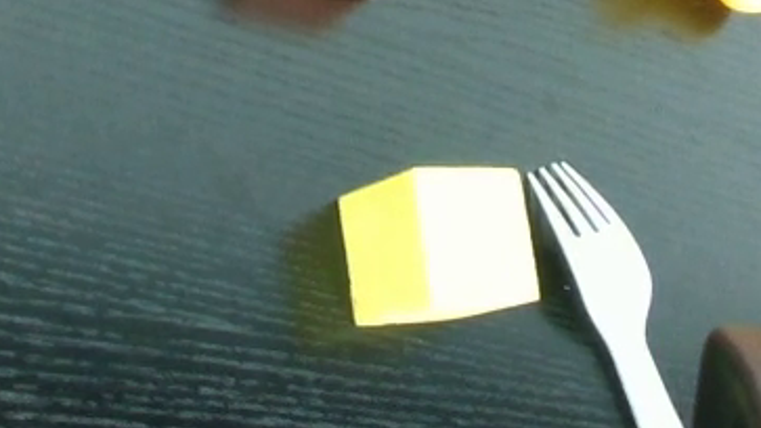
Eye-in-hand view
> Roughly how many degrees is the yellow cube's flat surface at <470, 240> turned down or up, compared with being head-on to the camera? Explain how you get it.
Normal (right, down, forward): (0.57, -0.20, -0.79)
Result: up by 14°
